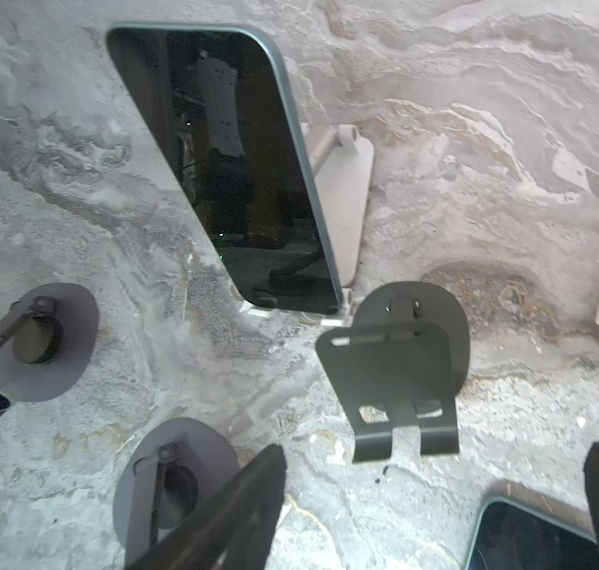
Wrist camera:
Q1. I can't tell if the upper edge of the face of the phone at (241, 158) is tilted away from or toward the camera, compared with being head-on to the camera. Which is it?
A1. toward the camera

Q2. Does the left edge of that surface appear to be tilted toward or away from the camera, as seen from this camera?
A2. away from the camera

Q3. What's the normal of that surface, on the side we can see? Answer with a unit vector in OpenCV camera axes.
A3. [-0.41, 0.69, -0.60]

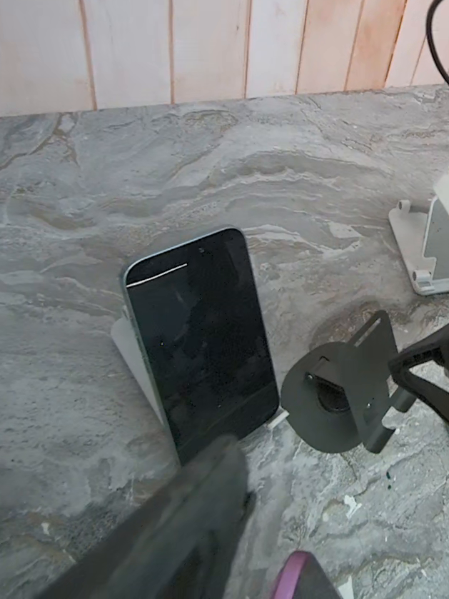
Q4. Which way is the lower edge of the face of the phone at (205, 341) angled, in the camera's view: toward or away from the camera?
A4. away from the camera

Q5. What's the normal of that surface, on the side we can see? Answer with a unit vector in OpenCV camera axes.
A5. [0.44, 0.30, -0.85]

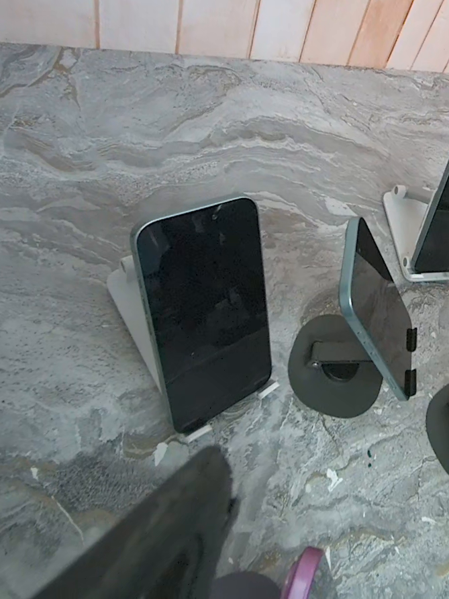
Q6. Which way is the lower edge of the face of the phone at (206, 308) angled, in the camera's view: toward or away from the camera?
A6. away from the camera

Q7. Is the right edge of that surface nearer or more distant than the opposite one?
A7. more distant

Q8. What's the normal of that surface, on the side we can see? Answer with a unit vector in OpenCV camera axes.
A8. [0.46, 0.42, -0.78]

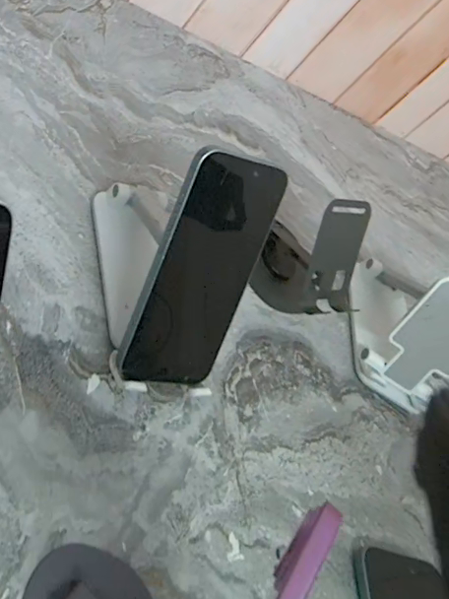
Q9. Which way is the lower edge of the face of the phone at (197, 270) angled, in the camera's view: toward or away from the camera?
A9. away from the camera

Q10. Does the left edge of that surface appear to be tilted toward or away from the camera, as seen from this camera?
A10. toward the camera

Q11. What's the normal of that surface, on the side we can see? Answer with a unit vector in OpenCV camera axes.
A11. [0.52, 0.53, -0.67]

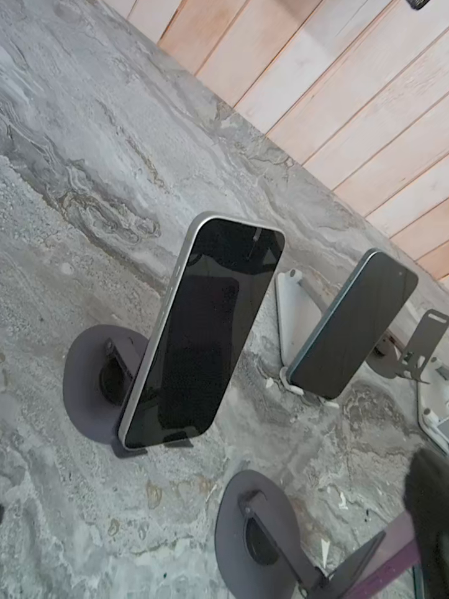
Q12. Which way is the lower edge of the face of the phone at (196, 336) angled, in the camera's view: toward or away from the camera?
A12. away from the camera

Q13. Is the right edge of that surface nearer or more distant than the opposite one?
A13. more distant

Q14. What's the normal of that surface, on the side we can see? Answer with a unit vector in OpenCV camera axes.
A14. [0.58, 0.50, -0.65]

